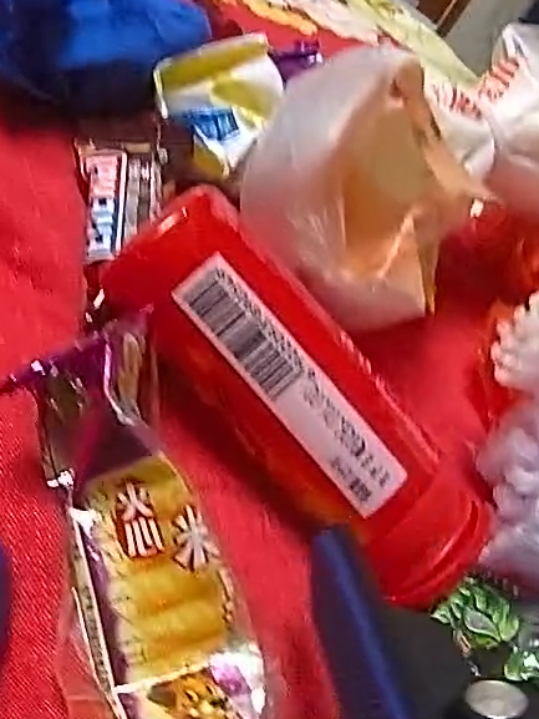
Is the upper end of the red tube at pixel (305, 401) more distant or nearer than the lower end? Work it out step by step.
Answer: Ends: upper (142, 229); lower (463, 577)
Axis, lower to upper (right, down, forward): x=-0.68, y=-0.72, z=-0.11
Result: Nearer.
